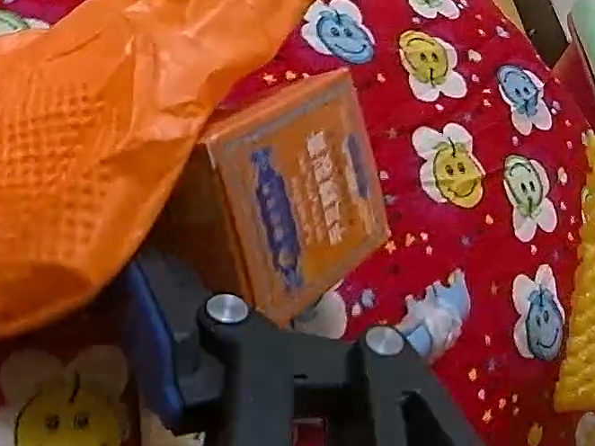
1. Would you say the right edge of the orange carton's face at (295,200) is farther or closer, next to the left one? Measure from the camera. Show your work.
Normal (right, down, forward): [0.70, 0.04, -0.71]
Result: Farther
